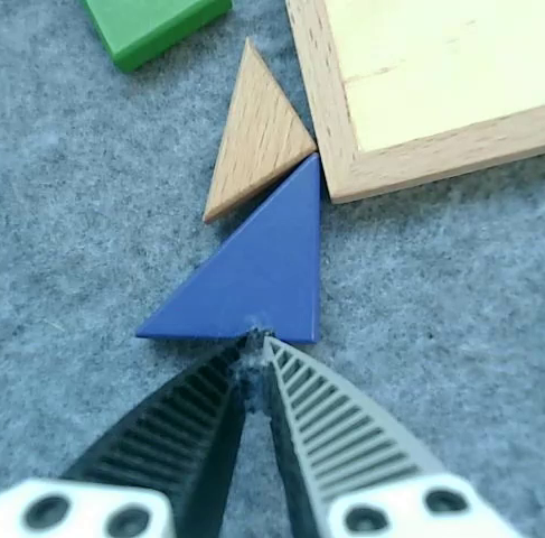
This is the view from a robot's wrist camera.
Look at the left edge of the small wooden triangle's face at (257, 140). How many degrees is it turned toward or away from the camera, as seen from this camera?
away by 12 deg
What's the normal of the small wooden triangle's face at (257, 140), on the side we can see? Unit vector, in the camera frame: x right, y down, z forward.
(-0.17, -0.06, -0.98)
